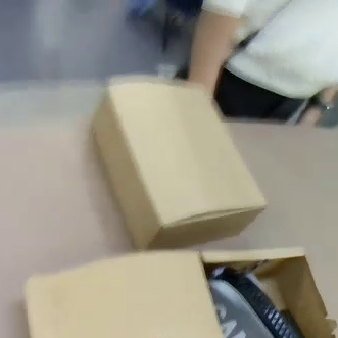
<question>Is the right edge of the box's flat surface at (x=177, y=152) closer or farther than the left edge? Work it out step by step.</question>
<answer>Normal (right, down, forward): x=0.36, y=-0.60, z=-0.71
Result: farther</answer>
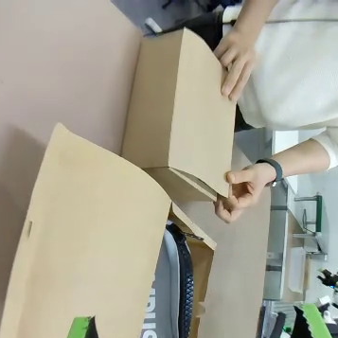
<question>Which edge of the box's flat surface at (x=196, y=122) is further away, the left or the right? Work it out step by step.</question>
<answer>Normal (right, down, forward): x=0.85, y=-0.06, z=-0.53
Result: right</answer>
